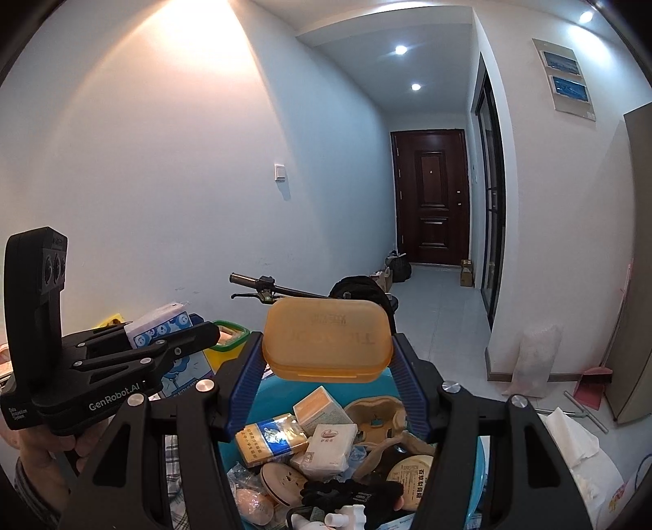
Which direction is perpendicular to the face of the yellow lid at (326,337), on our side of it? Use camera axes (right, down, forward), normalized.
x=-0.05, y=-0.61, z=-0.79
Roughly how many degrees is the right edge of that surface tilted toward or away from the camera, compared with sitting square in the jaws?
3° toward
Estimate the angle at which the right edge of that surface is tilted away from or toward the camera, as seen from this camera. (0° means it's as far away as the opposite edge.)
3° toward
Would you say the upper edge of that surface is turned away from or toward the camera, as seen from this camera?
Away
